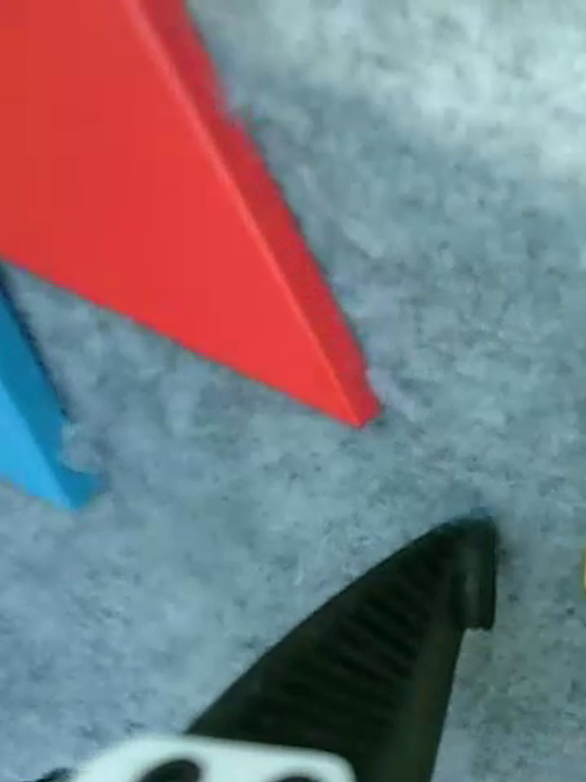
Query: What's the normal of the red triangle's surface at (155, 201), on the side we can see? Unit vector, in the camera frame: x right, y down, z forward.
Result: x=-0.42, y=0.48, z=-0.77
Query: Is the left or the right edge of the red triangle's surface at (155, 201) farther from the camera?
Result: The left edge
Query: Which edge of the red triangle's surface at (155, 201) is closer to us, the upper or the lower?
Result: The upper edge
